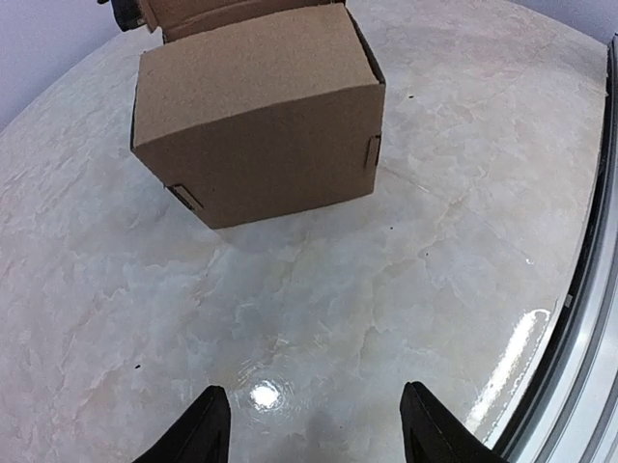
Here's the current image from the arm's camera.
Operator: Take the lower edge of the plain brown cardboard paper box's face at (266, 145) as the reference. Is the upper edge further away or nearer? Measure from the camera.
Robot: nearer
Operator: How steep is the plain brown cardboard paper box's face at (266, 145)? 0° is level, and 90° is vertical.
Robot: 82 degrees
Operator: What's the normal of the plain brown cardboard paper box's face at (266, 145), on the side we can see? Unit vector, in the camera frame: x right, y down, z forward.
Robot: (0.18, 0.90, -0.40)
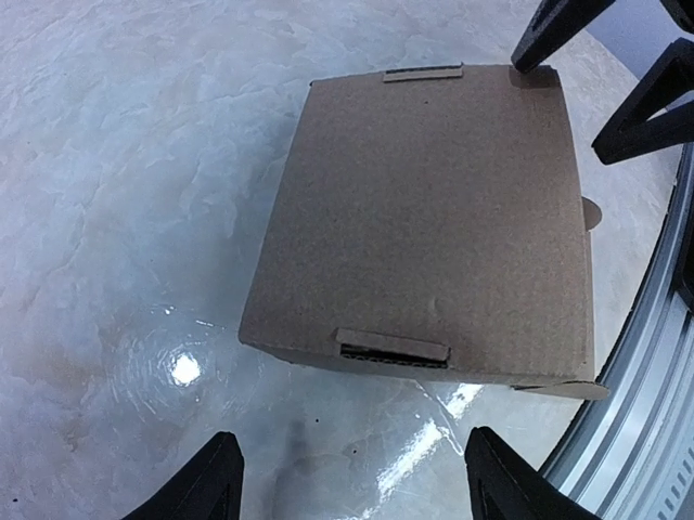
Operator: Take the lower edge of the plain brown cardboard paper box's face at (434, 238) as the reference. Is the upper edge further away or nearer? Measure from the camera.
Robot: further away
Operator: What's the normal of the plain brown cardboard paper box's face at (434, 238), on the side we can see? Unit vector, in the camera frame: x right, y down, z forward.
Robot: (-0.32, -0.35, -0.88)
